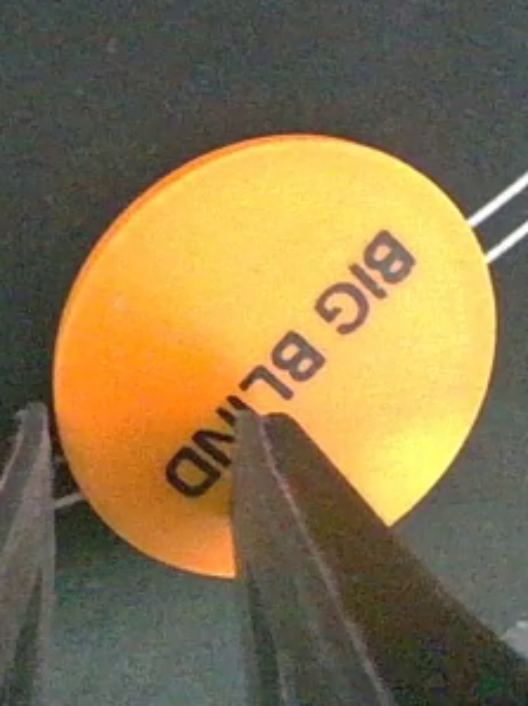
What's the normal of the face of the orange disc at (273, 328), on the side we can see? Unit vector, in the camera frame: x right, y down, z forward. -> (0.37, 0.39, -0.84)
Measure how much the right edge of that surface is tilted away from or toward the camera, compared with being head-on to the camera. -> 24 deg away
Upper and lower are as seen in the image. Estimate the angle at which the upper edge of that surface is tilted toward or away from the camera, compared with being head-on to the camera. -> 23 deg toward
